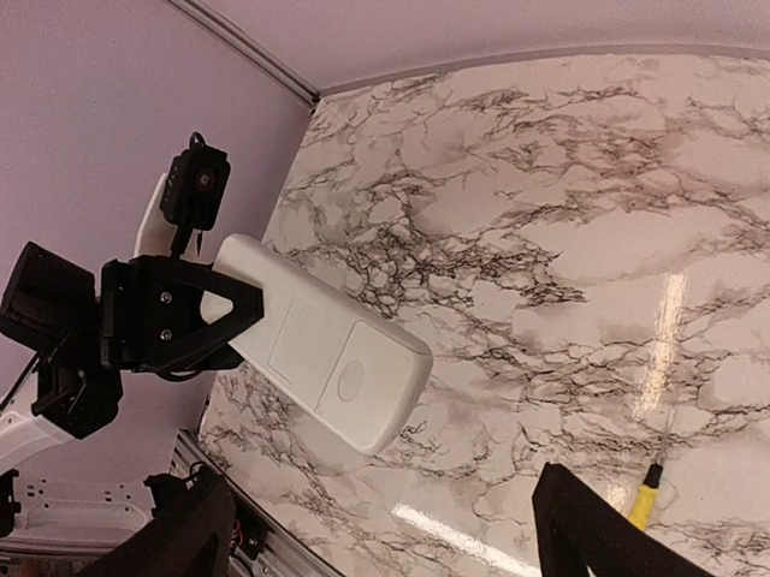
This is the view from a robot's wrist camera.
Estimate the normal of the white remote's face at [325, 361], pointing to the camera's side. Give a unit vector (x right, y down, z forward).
(-0.46, -0.10, -0.88)
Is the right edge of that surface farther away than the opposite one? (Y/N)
N
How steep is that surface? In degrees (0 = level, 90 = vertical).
15°
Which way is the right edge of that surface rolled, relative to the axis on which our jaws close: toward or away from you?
toward
